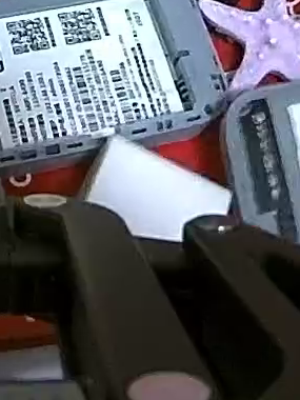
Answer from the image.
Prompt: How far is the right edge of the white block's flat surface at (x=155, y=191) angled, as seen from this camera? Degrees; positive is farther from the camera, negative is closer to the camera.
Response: 18

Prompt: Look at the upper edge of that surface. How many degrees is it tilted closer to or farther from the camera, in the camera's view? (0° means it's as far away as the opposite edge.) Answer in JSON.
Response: {"direction": "farther", "degrees": 24}

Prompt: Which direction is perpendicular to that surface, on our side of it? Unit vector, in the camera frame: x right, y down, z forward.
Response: x=0.28, y=-0.39, z=-0.88

